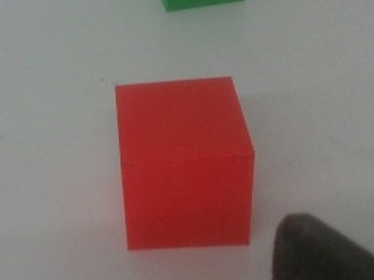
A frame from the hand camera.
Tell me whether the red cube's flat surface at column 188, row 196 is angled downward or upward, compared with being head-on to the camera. down
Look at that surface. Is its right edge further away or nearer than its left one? further away
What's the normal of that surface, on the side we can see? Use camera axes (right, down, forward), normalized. x=0.13, y=0.66, z=-0.74
